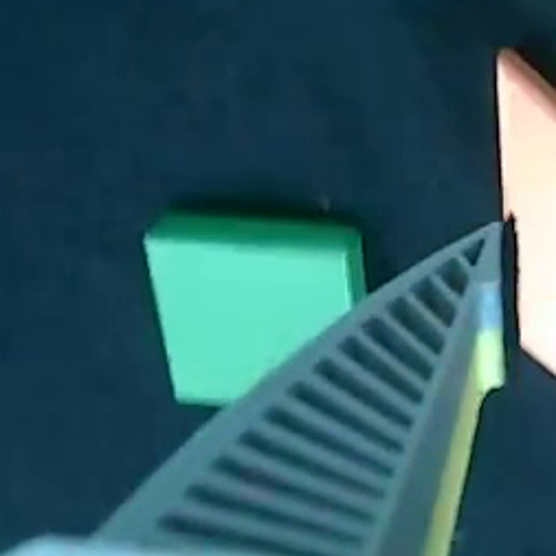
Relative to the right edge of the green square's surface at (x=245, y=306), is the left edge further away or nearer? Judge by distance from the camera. further away
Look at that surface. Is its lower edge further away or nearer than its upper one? further away
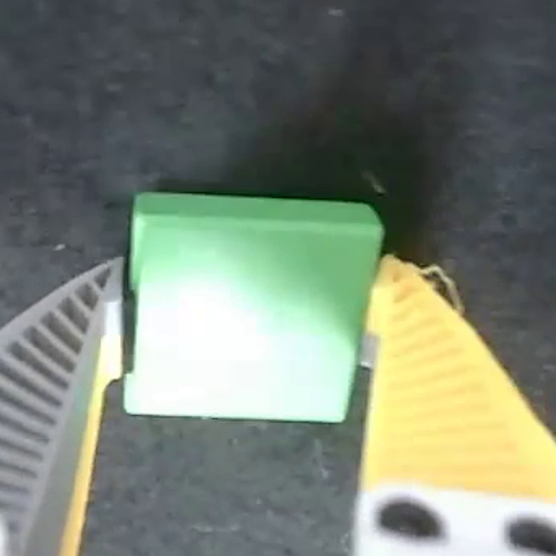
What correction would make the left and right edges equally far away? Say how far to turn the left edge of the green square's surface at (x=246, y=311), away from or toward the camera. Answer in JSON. {"turn": "away", "degrees": 2}
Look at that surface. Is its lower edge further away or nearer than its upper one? further away
